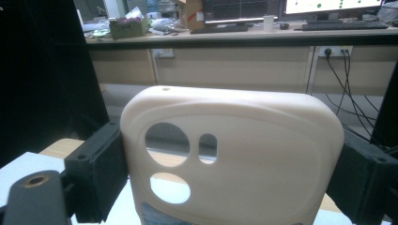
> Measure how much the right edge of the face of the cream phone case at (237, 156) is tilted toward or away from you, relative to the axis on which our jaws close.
Toward by 10°.
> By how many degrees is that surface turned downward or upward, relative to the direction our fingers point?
Down by 1°.
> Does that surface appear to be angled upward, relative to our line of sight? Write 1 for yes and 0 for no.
0
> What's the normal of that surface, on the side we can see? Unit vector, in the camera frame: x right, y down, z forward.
(-0.16, 0.32, -0.93)
